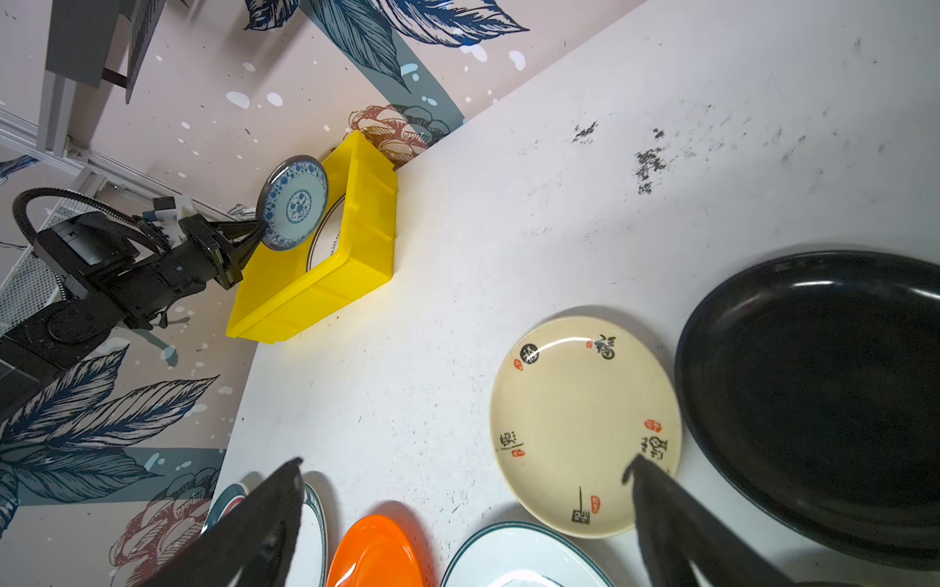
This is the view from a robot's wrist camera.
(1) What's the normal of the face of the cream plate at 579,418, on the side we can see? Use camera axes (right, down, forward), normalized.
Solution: x=-0.60, y=-0.34, z=-0.72
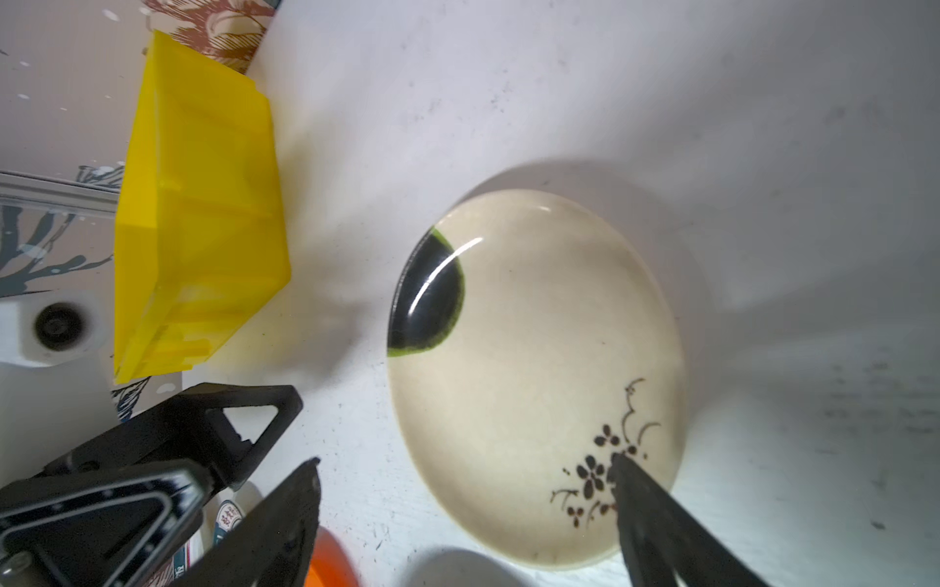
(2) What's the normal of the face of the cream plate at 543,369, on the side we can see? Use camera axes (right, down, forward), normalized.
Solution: x=-0.62, y=-0.02, z=-0.78
